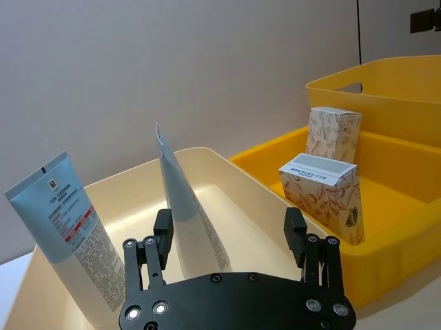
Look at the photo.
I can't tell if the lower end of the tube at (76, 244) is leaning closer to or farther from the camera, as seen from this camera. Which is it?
farther
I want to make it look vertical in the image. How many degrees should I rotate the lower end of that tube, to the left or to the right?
turn it left by 28°
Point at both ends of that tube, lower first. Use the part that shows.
(120, 326) and (33, 162)
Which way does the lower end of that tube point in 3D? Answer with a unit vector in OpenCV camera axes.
x=0.29, y=0.92, z=0.28
